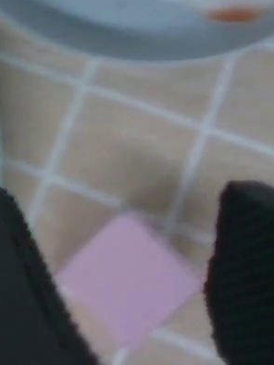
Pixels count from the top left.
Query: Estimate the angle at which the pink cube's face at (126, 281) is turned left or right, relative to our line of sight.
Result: 6 deg right
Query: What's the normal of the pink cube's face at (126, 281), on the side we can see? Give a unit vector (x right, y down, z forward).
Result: (0.12, -0.06, -0.99)
